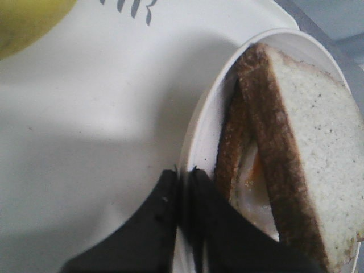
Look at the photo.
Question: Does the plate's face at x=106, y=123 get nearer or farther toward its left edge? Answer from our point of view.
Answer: nearer

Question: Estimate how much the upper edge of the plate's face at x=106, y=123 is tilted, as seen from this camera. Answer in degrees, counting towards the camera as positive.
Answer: -9

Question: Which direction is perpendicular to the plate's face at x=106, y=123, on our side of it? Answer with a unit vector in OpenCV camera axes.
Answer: (0.72, -0.10, -0.69)

